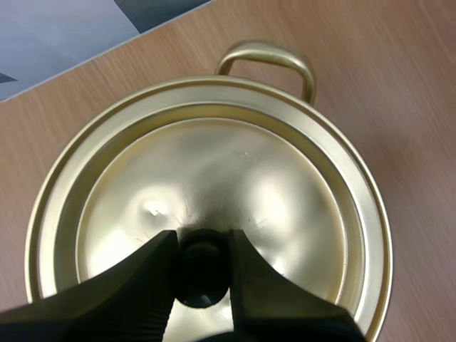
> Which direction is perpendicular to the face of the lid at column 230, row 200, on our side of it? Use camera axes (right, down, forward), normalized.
(-0.04, 0.00, -1.00)
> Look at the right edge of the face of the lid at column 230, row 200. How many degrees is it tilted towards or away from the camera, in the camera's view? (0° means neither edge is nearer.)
2 degrees towards the camera
